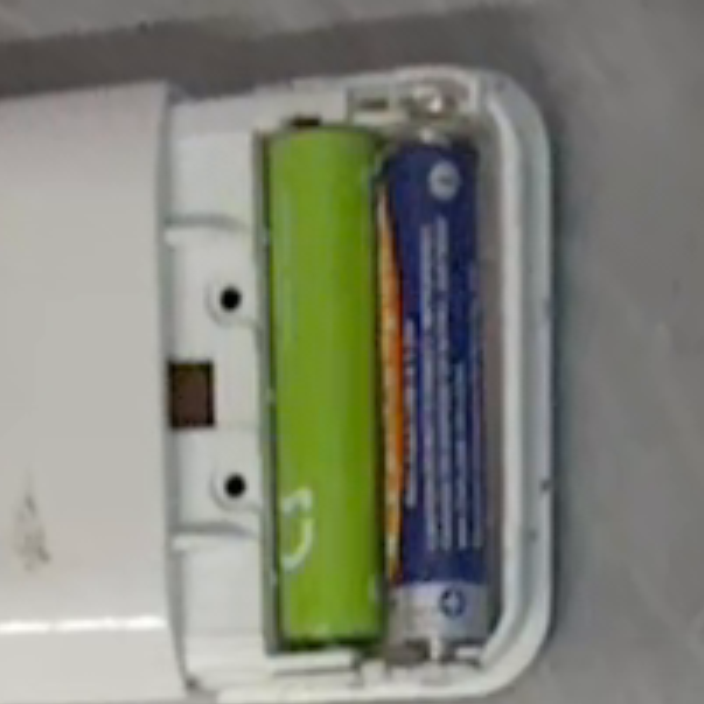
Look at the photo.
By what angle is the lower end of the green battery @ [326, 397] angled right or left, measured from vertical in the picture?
Right by 2 degrees

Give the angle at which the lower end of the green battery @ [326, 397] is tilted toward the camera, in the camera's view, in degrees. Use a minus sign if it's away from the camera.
11

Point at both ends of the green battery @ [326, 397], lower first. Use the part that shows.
[337, 650] and [315, 126]

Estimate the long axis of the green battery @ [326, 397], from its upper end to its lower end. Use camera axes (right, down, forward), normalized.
(0.05, 0.98, -0.20)

